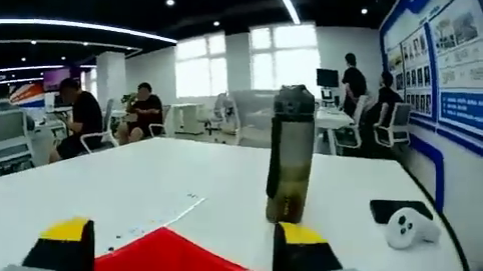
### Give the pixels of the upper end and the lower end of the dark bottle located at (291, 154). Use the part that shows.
(293, 85) and (280, 223)

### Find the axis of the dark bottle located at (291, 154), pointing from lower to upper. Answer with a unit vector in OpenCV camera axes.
[0.02, -0.98, -0.19]

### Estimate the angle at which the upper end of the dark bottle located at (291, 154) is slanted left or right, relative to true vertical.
1° right

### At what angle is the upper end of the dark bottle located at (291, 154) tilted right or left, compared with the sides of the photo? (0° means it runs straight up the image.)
6° right

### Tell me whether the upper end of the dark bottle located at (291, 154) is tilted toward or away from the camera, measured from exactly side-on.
Toward

